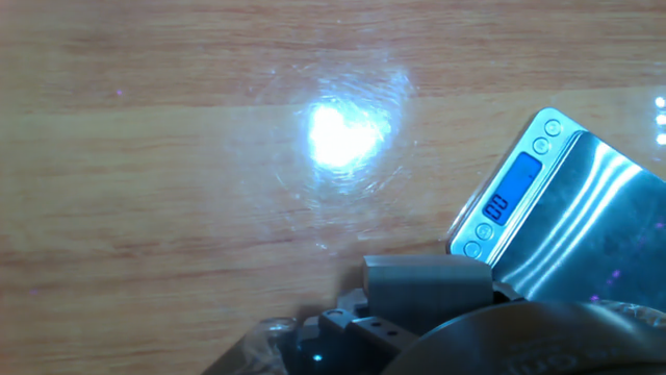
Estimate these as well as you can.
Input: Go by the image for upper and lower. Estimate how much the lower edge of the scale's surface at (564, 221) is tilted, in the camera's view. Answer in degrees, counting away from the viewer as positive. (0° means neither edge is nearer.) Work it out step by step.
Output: Normal (right, down, forward): [-0.06, -0.06, -1.00]
Result: 0
